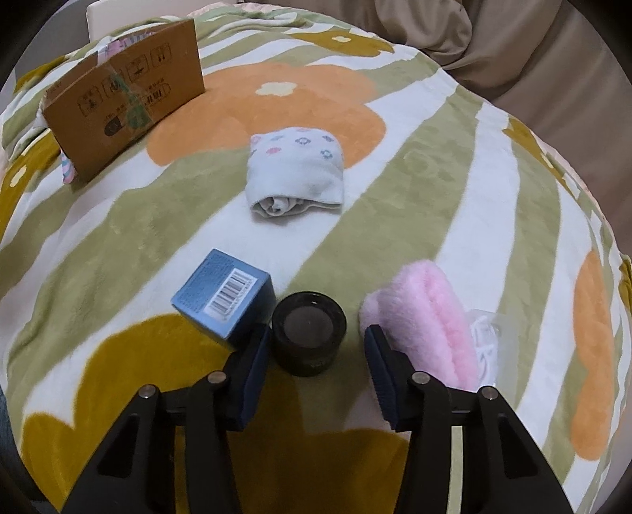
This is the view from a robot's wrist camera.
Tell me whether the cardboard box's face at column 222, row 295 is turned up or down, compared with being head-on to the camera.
up
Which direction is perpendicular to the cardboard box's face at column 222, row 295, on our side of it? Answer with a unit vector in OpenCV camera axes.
(0.14, -0.54, -0.83)
